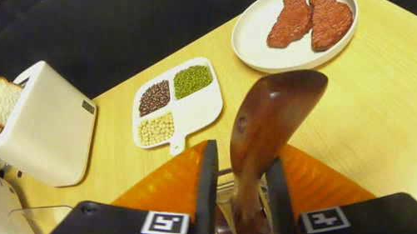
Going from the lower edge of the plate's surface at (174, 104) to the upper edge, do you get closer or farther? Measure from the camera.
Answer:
farther
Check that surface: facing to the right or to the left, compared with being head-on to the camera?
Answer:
to the left
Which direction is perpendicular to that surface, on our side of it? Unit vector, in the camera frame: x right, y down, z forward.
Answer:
(-0.51, -0.48, -0.72)
